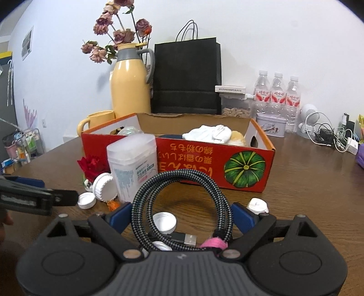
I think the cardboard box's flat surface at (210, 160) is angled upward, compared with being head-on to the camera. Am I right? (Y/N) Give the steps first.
Normal (right, down, forward): x=-0.24, y=0.38, z=-0.89
Result: N
